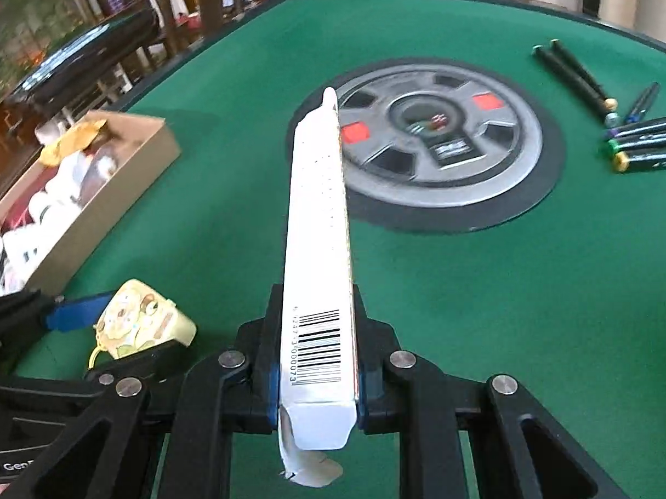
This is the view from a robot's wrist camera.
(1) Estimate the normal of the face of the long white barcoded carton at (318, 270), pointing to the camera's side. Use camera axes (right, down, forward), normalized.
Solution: (-0.38, -0.50, -0.78)
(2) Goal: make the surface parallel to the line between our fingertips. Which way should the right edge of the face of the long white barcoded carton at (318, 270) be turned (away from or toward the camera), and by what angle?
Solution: Turn it away from the camera by 25 degrees
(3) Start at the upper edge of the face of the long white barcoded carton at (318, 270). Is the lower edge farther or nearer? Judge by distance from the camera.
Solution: Nearer
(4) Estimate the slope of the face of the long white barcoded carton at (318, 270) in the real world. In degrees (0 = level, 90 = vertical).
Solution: 13 degrees
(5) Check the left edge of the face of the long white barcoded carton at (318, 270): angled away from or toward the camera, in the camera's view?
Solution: Away from the camera
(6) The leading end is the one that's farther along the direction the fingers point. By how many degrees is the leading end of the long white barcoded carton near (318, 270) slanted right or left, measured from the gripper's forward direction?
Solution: Right by 1 degree
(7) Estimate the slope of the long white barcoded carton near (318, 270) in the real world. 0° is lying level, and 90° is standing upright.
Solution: 0 degrees
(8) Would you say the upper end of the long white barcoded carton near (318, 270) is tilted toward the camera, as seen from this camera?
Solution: No
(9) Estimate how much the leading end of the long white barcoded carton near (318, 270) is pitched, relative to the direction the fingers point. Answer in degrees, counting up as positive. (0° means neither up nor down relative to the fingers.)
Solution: 34
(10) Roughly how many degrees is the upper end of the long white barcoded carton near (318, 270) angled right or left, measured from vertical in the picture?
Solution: 0 degrees
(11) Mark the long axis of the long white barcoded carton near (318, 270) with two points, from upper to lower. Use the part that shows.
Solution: (317, 88) and (317, 450)
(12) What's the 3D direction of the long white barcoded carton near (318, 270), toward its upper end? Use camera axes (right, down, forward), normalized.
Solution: (-0.03, -0.83, 0.56)
